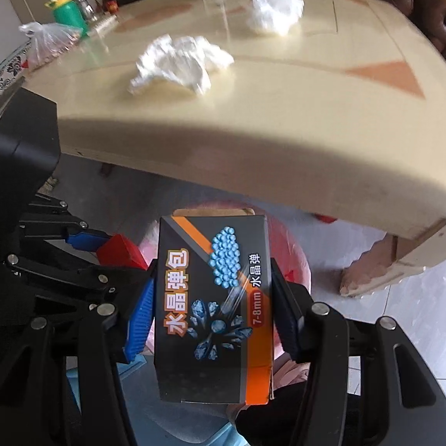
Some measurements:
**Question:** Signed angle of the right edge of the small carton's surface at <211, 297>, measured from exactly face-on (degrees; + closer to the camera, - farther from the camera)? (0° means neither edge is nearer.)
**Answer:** 4

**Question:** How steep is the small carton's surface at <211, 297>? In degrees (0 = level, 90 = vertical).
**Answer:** 8 degrees.

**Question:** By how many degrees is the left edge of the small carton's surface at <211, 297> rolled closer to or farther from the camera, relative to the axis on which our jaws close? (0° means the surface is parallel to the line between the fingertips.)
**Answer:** Farther from the camera by 4 degrees.

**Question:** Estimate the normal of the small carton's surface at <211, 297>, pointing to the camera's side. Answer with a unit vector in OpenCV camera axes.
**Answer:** (-0.03, -0.36, -0.93)

